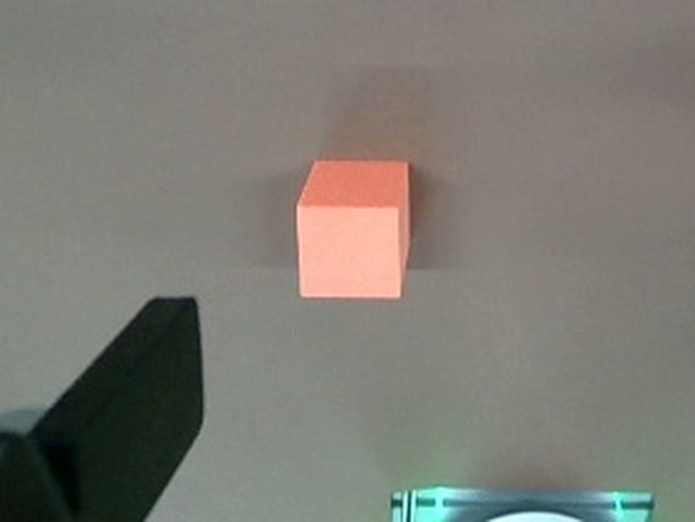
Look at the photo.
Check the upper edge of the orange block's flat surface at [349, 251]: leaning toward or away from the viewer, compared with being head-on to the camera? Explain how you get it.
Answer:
Normal (right, down, forward): (-0.15, 0.52, -0.84)
Result: toward the viewer
